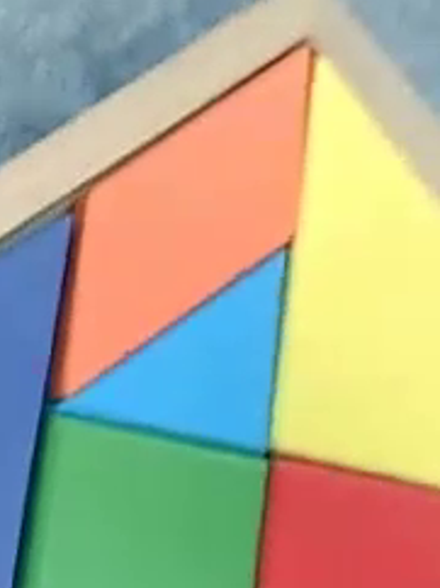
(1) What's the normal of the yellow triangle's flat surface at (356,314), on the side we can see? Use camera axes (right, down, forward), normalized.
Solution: x=0.46, y=-0.18, z=-0.87
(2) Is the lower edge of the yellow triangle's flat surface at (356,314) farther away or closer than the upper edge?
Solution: Closer.
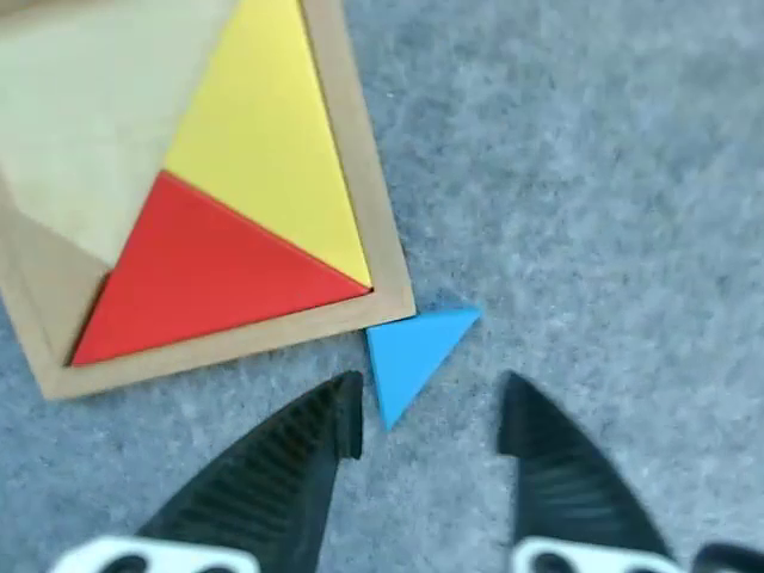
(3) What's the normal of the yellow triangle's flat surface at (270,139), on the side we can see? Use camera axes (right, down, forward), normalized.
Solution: x=-0.08, y=0.18, z=-0.98
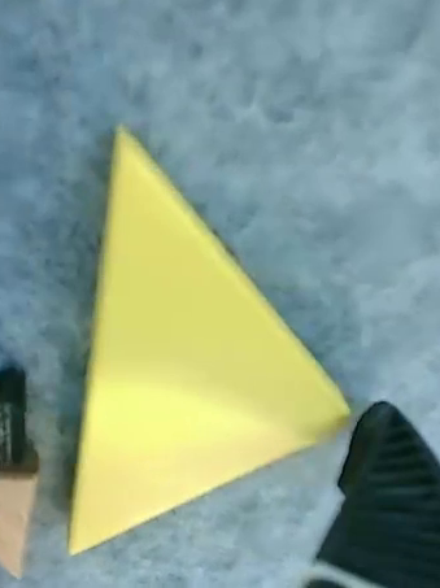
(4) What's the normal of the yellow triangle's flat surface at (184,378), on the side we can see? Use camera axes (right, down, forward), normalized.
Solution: x=0.21, y=0.52, z=-0.83
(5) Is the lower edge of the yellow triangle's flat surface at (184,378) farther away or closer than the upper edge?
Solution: Farther away.
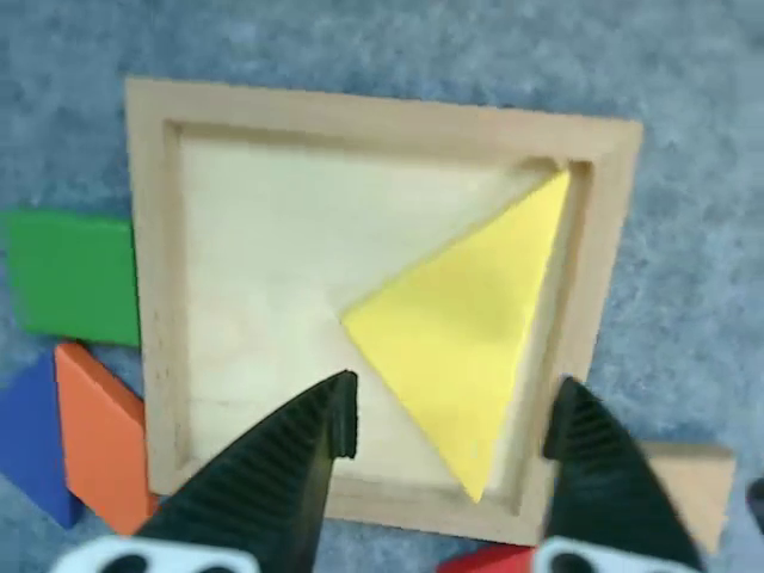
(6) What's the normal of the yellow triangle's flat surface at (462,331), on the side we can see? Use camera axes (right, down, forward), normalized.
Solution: x=-0.10, y=0.32, z=-0.94
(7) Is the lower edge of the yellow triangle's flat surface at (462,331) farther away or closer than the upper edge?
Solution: Farther away.
